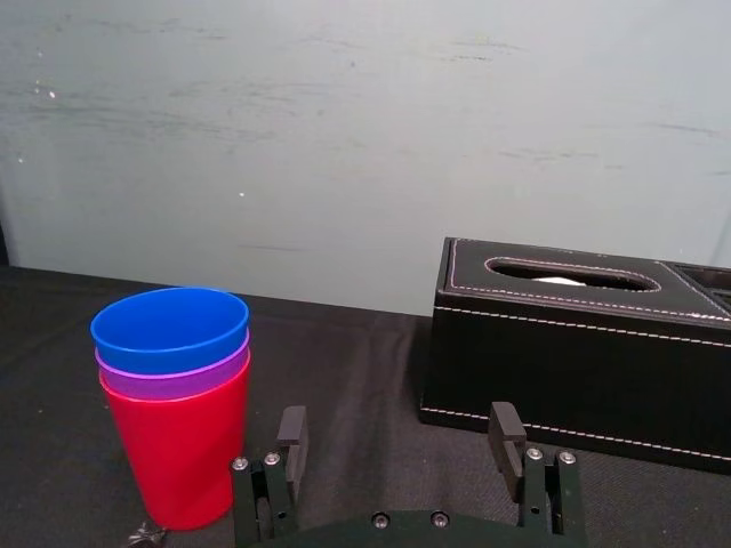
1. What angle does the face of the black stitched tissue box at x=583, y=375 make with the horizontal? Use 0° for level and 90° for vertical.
88°.
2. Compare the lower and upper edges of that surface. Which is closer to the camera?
Upper.
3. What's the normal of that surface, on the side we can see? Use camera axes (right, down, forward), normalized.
(-0.18, 0.37, -0.91)
